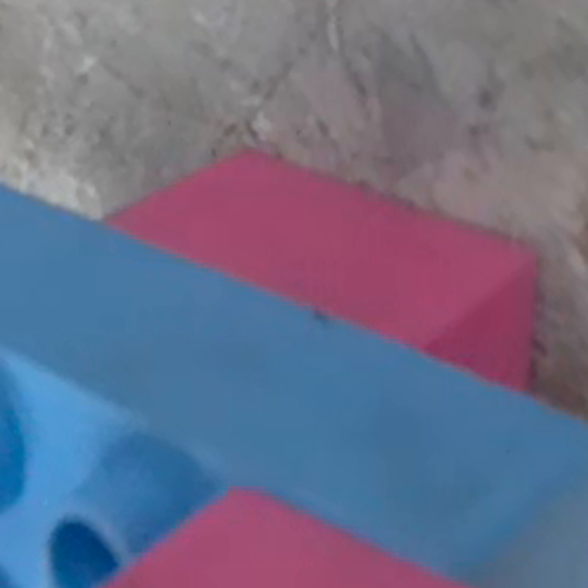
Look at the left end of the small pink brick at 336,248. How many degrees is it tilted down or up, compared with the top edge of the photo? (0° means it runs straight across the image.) Up by 21°
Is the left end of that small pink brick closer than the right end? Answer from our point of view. No
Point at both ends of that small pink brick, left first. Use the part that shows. 129,169 and 545,328
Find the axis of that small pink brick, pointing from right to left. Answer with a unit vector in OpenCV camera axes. (-0.82, -0.31, 0.49)
